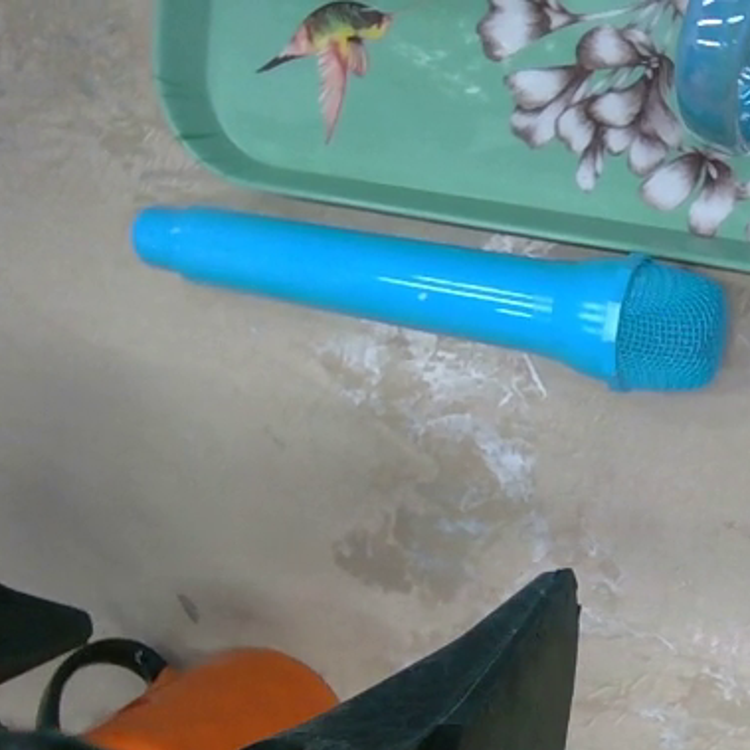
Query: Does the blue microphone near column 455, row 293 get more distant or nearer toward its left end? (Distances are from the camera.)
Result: More distant.
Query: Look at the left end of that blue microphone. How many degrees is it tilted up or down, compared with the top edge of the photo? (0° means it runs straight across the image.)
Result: Up by 11 degrees.
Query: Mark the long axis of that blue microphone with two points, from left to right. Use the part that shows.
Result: column 131, row 230 and column 724, row 345
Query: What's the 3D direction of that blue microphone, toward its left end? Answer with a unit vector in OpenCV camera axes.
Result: x=-0.81, y=-0.18, z=0.56
